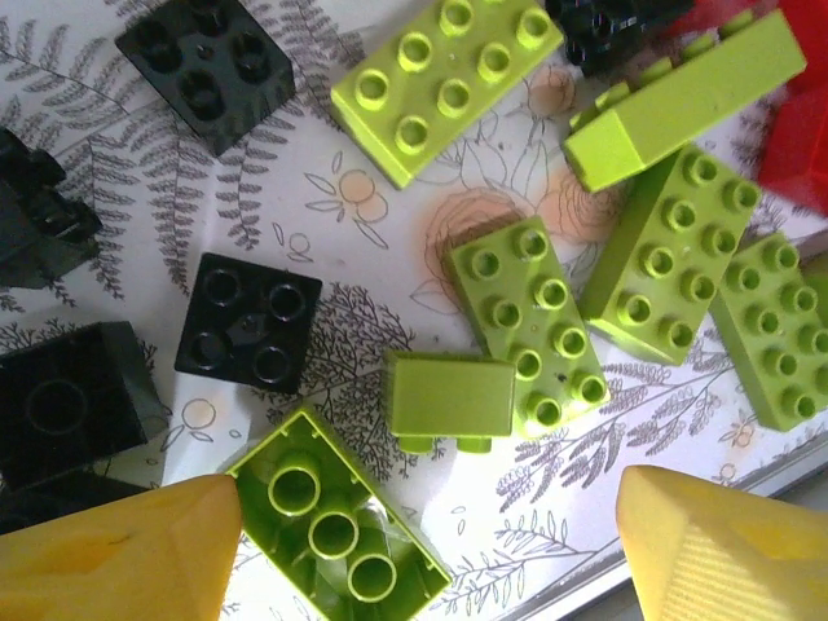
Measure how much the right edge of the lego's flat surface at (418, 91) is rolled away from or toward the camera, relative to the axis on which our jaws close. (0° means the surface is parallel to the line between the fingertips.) Away by 11 degrees.
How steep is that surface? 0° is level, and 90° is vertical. 1 degree.
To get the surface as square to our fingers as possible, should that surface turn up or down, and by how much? Turn it down by 26 degrees.
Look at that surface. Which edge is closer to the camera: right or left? Left.
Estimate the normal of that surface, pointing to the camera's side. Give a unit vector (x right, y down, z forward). (0.16, -0.01, -0.99)
